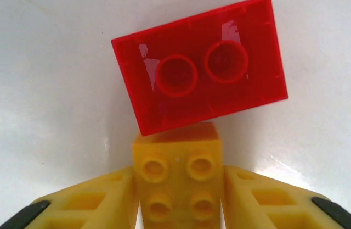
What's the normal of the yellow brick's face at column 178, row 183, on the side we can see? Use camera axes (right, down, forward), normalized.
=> x=-0.02, y=0.26, z=-0.97
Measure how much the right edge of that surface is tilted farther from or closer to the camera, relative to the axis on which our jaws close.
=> 0 degrees
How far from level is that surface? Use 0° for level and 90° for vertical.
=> 2 degrees
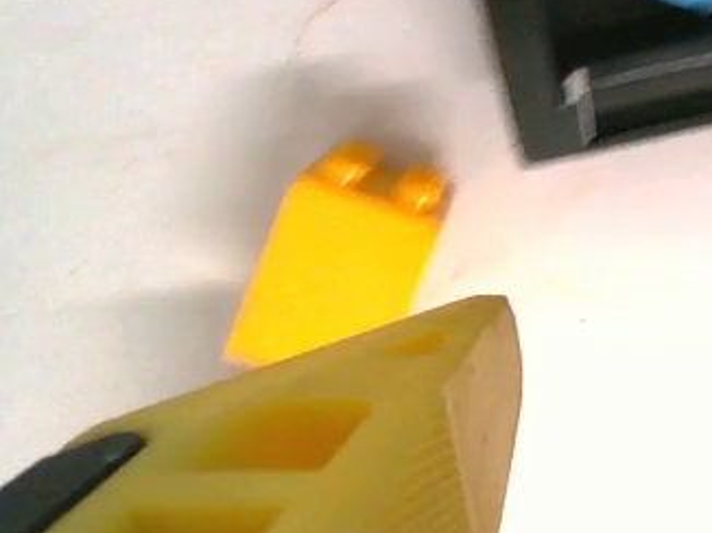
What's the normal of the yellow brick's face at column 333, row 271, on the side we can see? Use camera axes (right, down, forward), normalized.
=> x=-0.17, y=0.27, z=-0.95
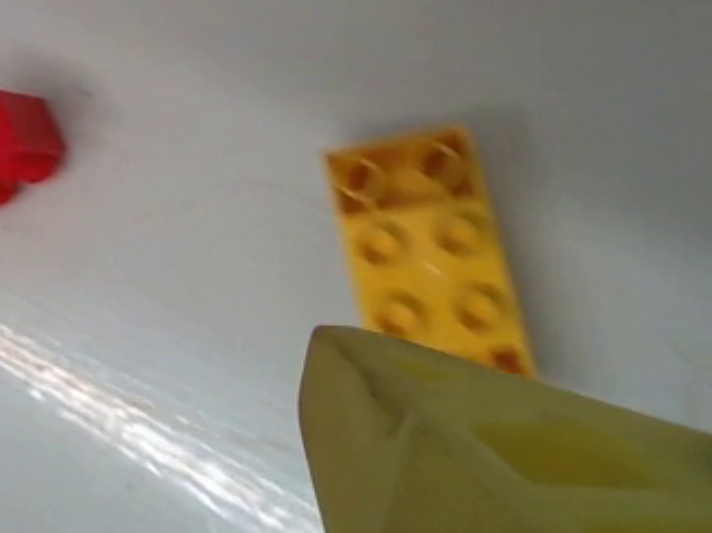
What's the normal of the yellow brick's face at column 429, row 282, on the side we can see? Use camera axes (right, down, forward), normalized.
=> x=-0.12, y=0.08, z=-0.99
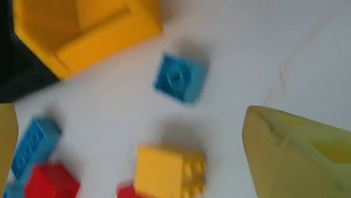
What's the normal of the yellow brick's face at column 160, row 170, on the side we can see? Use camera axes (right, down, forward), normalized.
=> x=-0.48, y=-0.05, z=-0.87
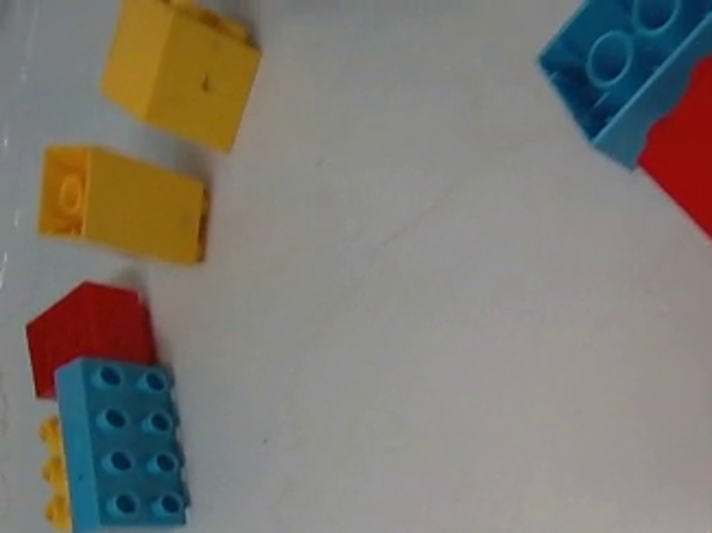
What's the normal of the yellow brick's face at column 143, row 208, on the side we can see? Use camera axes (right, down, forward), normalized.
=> x=0.64, y=0.01, z=-0.77
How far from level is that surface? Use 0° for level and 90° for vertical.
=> 89 degrees
